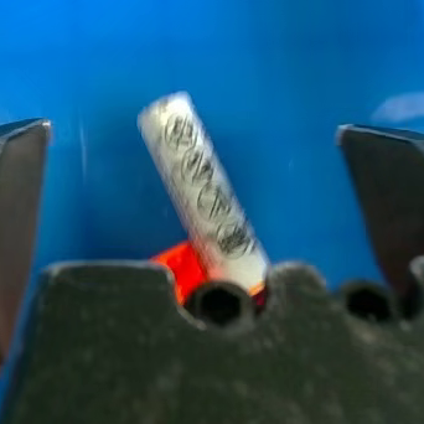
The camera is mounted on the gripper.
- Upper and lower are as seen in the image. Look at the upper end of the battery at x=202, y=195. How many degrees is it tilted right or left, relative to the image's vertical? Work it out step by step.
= Ends: upper x=156, y=100; lower x=251, y=296
Result: left by 26 degrees
